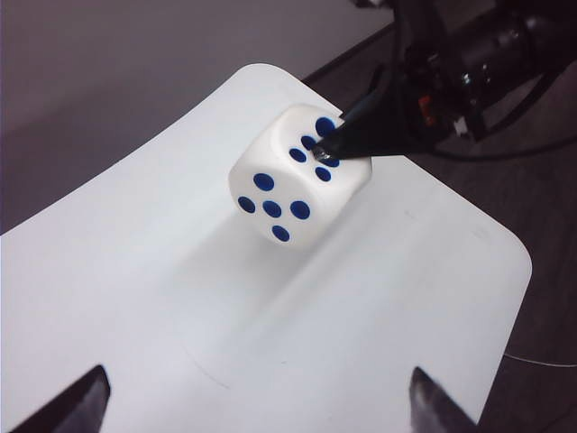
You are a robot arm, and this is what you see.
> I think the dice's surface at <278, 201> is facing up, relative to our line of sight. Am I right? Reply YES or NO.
NO
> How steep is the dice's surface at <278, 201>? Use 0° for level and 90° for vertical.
85 degrees
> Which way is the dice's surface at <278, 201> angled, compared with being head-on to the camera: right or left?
Left
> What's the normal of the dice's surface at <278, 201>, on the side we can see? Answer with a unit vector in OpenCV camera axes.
[-0.49, 0.58, -0.65]
